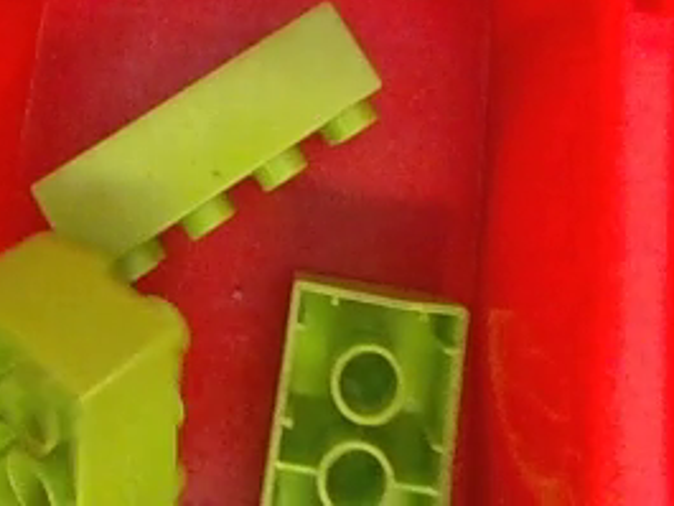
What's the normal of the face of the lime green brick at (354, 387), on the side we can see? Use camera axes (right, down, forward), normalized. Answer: (0.05, 0.09, -1.00)
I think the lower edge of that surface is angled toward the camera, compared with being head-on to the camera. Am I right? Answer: Nope
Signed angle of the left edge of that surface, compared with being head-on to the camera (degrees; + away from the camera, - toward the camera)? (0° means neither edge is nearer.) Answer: -4
